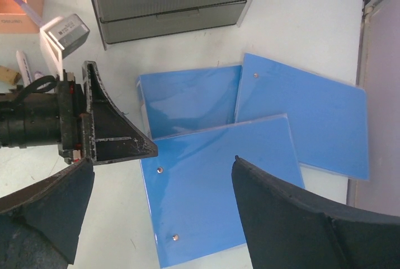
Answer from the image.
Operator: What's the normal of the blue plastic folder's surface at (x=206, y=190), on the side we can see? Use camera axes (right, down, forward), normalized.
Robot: [0.31, -0.16, -0.94]
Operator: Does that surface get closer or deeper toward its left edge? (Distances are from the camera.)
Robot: closer
